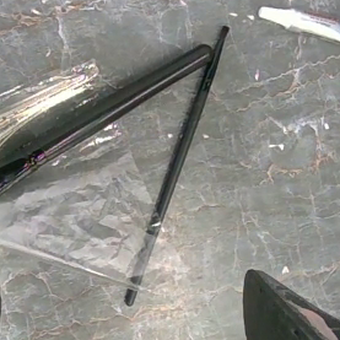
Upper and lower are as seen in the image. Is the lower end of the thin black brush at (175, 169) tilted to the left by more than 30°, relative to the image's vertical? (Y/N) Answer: N
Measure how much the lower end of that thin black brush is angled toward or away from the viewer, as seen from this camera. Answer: 2° toward
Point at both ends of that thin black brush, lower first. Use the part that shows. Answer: (126, 304) and (226, 26)
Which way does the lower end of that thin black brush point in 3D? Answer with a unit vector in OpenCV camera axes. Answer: x=-0.34, y=0.94, z=-0.03
